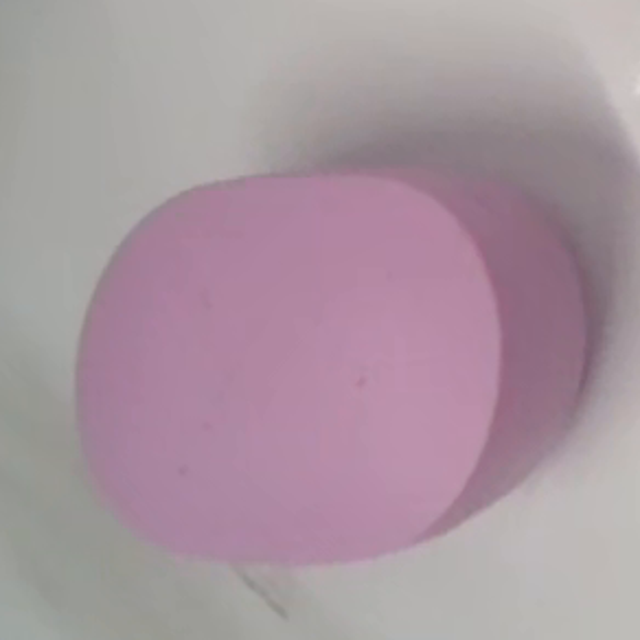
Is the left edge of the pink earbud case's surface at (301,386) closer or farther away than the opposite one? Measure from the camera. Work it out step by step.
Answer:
Normal (right, down, forward): (-0.60, 0.08, -0.80)
Result: Farther away
